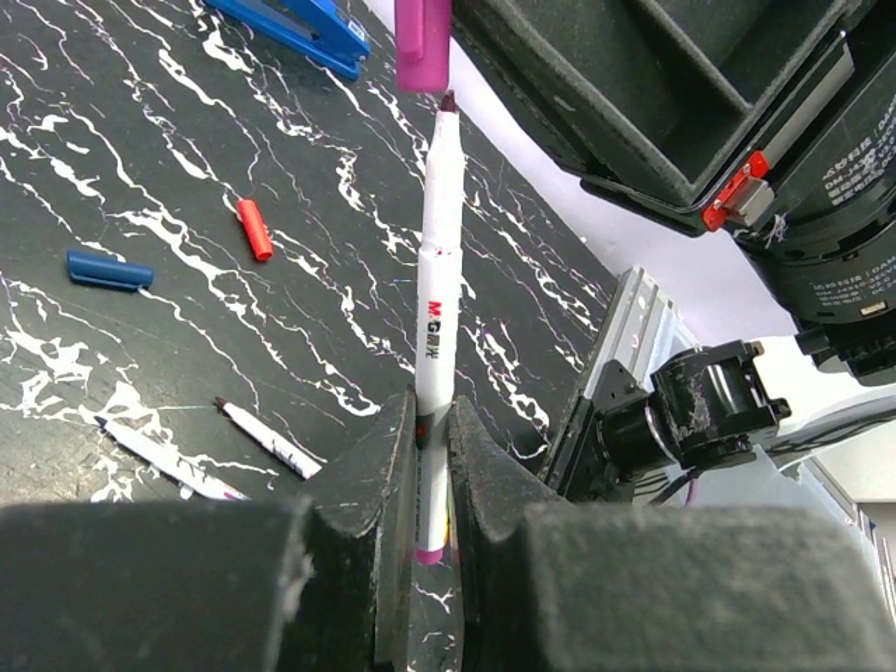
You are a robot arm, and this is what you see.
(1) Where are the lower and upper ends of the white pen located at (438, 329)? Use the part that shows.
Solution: (428, 563) and (448, 91)
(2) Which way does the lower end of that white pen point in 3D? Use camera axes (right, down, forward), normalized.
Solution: (-0.05, 0.90, 0.44)
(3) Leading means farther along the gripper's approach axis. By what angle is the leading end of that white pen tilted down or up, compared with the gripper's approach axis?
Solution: 67° up
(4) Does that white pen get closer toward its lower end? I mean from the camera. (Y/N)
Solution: N
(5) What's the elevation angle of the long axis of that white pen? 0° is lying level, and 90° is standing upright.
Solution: 46°
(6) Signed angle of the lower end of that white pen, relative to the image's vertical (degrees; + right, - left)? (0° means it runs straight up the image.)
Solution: -2
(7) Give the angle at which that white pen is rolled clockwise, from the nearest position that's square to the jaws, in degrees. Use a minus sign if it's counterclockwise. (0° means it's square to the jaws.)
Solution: 2
